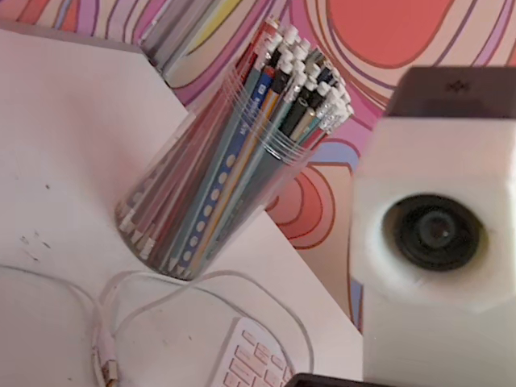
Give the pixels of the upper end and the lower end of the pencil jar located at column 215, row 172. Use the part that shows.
column 291, row 83 and column 140, row 260
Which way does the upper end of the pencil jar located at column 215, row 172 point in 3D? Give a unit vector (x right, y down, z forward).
[0.65, -0.66, -0.39]
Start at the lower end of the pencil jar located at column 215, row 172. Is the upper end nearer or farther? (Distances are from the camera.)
Nearer.
